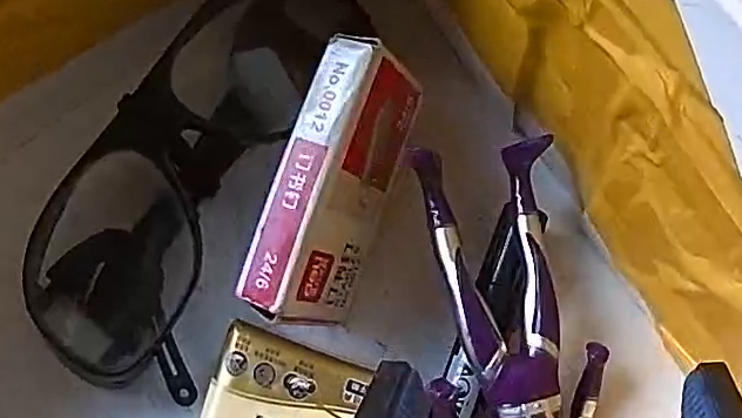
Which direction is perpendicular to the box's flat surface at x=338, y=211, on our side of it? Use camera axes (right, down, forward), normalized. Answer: x=0.82, y=0.29, z=-0.49
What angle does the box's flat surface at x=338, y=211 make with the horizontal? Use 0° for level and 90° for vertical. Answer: 73 degrees
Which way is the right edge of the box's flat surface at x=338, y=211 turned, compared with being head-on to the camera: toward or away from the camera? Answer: away
